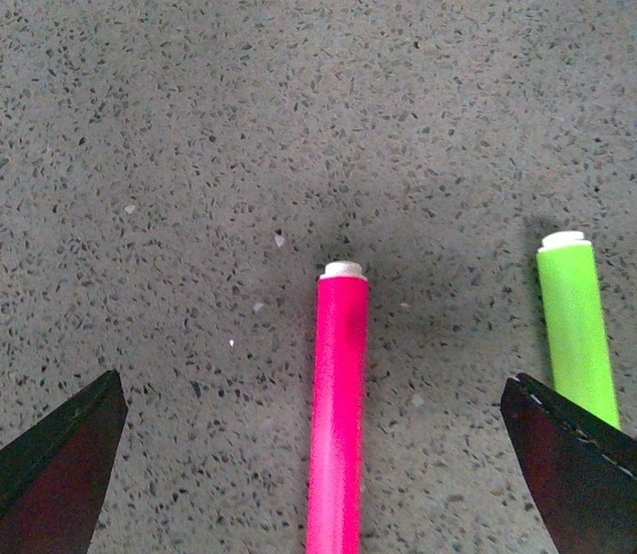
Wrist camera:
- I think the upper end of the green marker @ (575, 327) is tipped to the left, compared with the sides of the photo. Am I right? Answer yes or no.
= yes
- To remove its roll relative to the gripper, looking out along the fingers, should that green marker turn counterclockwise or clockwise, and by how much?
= turn it 7 deg clockwise
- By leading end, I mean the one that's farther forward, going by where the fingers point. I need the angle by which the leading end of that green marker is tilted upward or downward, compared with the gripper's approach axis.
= 50 deg upward
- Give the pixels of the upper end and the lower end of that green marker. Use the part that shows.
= (558, 232) and (594, 428)
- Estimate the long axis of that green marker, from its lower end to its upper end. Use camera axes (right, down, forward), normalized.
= x=-0.09, y=-0.98, z=0.18
